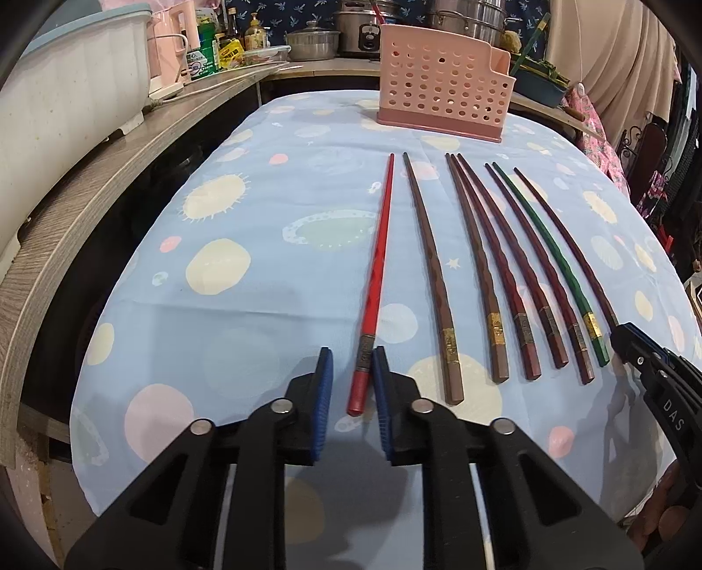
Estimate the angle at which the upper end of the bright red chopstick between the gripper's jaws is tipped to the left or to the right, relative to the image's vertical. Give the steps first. Ends: upper x=391, y=153; lower x=354, y=416
Result: to the right by 8 deg
